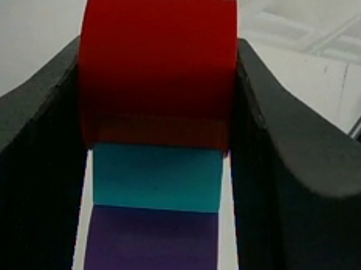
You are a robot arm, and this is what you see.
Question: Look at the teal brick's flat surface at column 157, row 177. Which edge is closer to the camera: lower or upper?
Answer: Upper

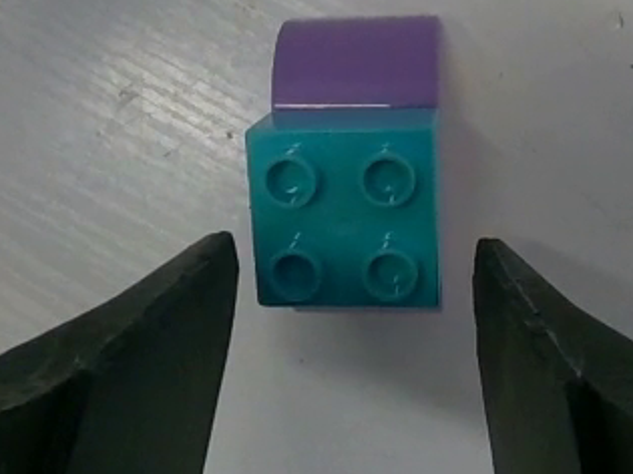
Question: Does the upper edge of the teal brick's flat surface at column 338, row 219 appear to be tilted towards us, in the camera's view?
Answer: Yes

